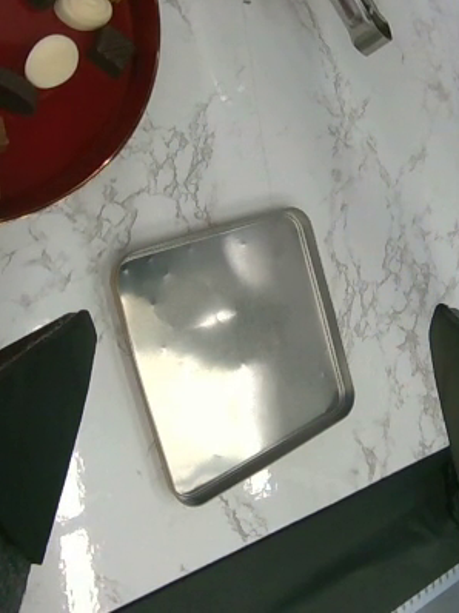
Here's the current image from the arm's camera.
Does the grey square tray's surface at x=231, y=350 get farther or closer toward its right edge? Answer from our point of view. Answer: farther
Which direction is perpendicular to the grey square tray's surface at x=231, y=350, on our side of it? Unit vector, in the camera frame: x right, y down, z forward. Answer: x=0.56, y=-0.03, z=-0.83
